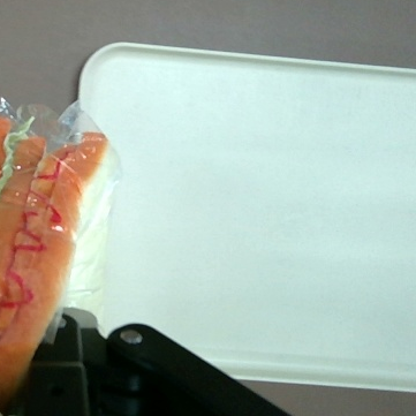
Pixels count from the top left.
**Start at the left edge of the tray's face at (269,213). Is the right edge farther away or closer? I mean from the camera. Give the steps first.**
Normal (right, down, forward): x=0.35, y=0.18, z=-0.92
Result: Farther away.

